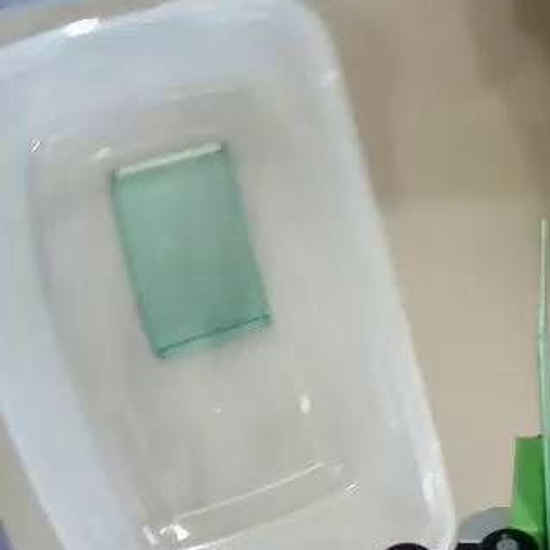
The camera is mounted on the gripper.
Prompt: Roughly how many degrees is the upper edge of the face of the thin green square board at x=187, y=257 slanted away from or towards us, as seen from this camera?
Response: 0 deg

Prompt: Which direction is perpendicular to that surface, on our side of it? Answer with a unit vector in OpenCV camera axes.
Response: [0.15, 0.03, -0.99]

